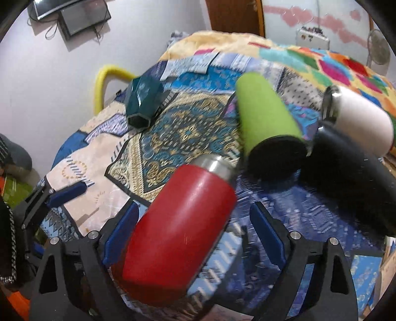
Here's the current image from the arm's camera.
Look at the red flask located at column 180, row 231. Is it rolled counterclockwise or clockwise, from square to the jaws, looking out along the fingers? clockwise
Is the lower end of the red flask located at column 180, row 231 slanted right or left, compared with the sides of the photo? left
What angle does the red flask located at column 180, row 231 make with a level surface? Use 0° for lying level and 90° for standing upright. 3 degrees
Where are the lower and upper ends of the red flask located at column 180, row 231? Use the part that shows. column 138, row 301 and column 219, row 156
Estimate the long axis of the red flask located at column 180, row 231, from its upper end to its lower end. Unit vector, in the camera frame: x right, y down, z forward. (-0.44, 0.78, -0.44)
